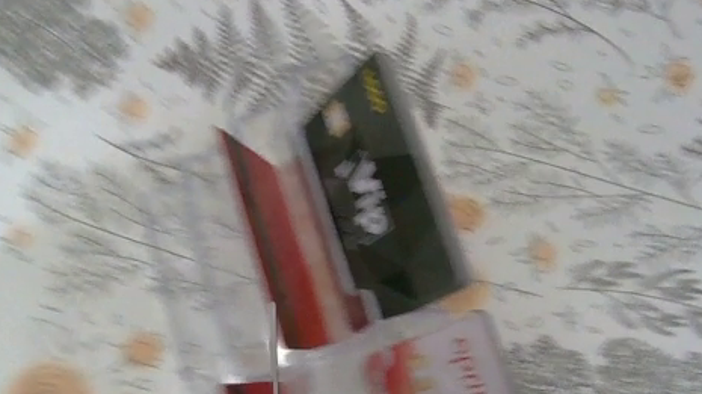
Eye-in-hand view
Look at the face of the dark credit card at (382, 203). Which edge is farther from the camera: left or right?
the left edge
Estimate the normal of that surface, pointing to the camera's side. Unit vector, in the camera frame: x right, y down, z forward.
x=-0.69, y=-0.06, z=-0.72
